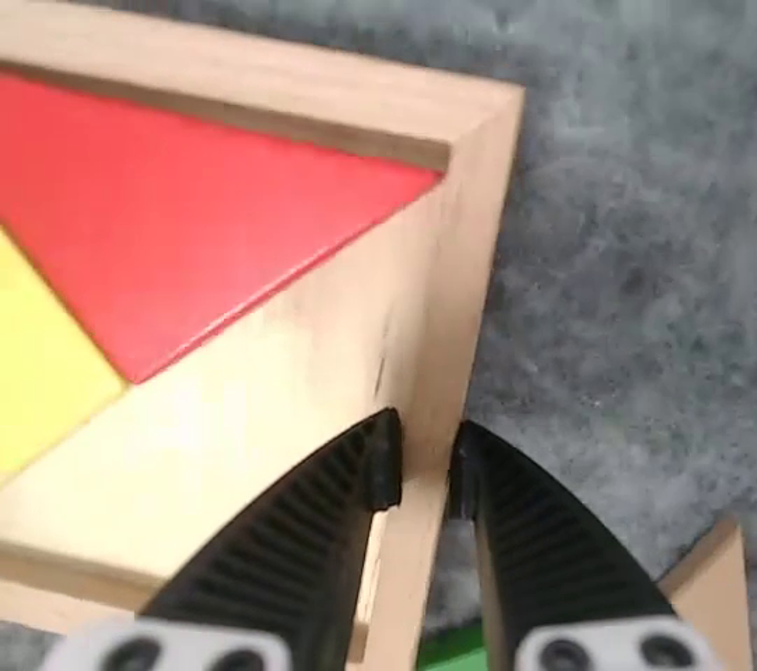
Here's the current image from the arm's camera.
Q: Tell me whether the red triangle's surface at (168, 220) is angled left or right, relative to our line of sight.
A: Left
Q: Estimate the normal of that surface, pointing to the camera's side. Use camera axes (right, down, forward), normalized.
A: (-0.12, 0.24, -0.96)
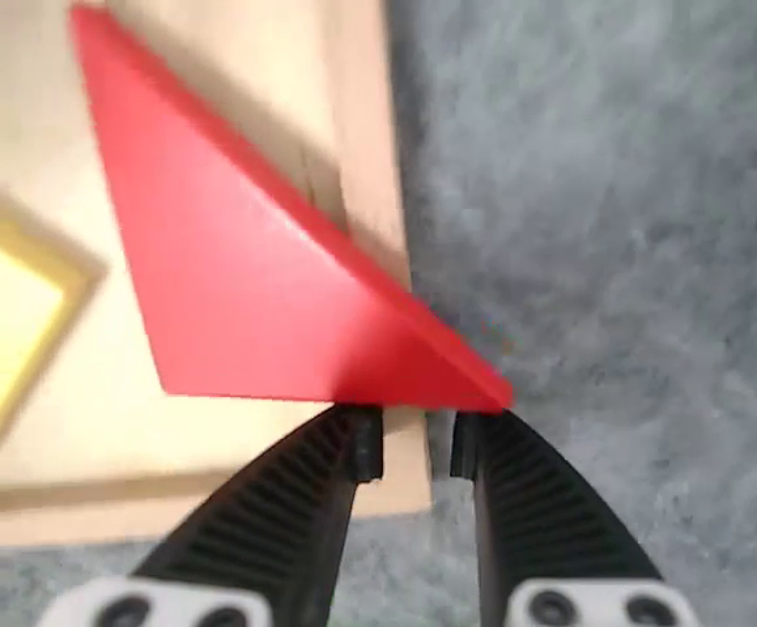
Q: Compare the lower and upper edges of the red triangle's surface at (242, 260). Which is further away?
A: Lower
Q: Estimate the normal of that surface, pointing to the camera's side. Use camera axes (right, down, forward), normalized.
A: (-0.17, 0.43, -0.89)
